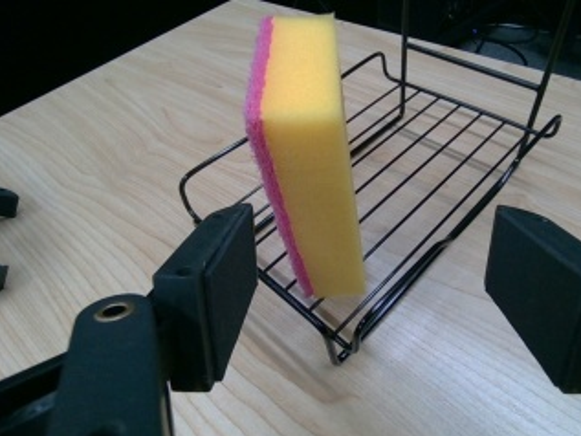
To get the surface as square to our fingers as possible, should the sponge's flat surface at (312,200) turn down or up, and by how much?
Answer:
turn it up by 33°
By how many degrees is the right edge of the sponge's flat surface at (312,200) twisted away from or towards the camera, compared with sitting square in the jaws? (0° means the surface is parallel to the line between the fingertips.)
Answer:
0°
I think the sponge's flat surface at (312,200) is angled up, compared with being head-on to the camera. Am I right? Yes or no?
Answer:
no
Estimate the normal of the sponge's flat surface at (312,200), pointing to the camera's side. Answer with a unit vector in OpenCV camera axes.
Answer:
(-0.08, 0.77, -0.63)
